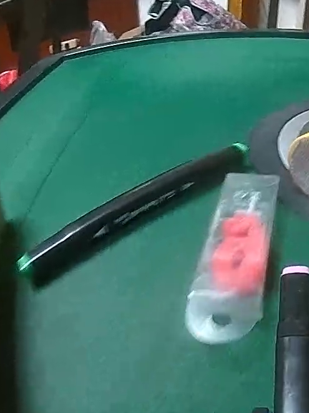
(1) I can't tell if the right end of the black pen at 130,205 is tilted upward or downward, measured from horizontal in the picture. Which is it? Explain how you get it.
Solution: Ends: right 247,147; left 22,275
Result: up
